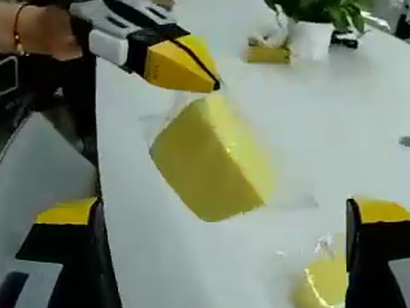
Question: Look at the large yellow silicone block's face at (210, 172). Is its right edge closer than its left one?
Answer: Yes

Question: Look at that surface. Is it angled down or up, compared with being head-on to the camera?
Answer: Down

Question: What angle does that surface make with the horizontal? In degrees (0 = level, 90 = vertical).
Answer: 72°

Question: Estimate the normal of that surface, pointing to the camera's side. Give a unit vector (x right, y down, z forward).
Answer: (-0.52, 0.38, -0.77)

